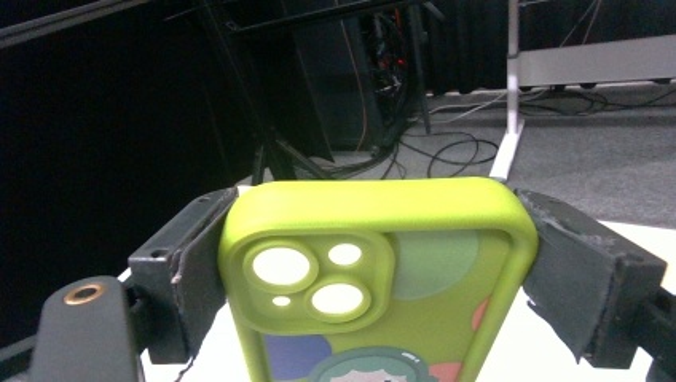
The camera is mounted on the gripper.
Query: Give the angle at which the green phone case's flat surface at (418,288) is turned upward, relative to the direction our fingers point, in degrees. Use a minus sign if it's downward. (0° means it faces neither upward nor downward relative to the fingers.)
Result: -12
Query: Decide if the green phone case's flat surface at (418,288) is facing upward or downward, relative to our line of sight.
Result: Down.
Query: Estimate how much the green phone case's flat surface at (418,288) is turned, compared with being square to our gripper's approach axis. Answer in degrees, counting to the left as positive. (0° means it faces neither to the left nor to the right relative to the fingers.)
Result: -3
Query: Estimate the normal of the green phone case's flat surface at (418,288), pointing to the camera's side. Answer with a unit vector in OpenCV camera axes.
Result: x=0.06, y=0.49, z=-0.87
